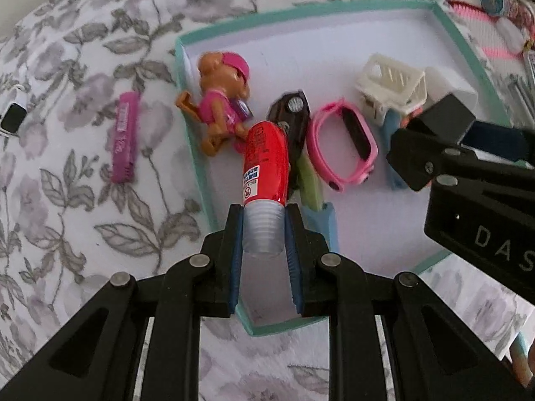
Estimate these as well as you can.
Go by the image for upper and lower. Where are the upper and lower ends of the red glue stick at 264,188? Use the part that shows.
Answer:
268,121 and 261,254
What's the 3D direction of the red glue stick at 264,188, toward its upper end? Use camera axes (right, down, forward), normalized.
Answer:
[0.04, -0.92, 0.38]
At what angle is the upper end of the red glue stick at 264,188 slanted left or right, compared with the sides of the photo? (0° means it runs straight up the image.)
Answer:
Right by 3 deg.
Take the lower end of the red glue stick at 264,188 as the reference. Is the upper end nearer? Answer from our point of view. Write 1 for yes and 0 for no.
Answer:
0
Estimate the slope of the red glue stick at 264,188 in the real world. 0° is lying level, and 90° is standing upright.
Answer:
16 deg.
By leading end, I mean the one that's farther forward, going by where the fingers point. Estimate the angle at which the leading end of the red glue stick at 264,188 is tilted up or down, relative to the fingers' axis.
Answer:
Up by 40 deg.
